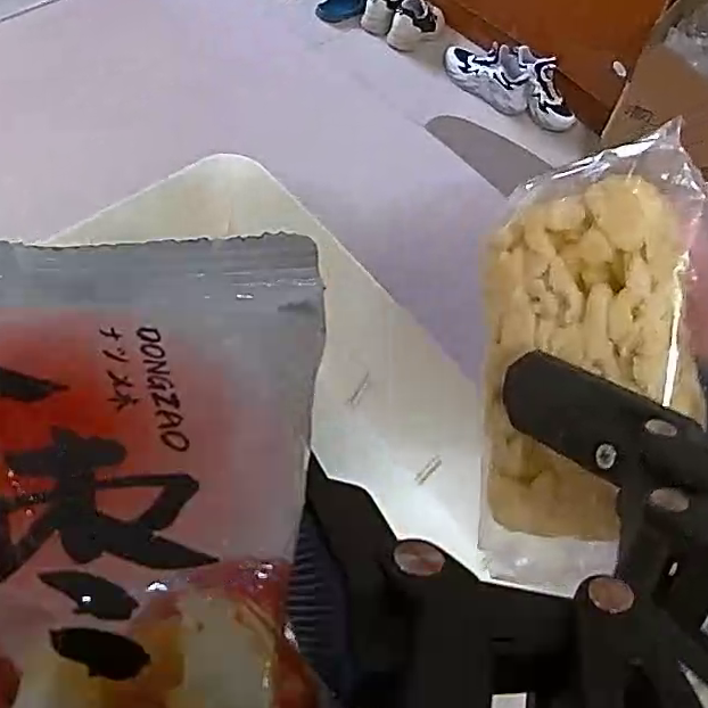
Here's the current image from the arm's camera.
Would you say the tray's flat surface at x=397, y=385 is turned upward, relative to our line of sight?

No

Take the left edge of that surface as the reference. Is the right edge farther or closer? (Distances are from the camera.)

Closer

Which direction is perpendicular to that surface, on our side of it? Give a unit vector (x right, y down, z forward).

(-0.70, 0.48, -0.52)

